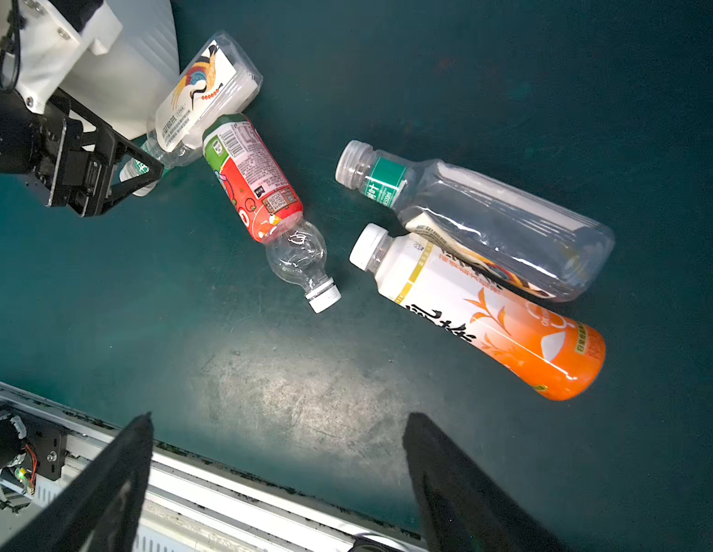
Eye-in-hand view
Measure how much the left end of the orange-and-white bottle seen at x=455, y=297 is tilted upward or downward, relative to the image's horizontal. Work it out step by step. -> Ends: left x=357, y=240; right x=595, y=378
Result: 30 degrees upward
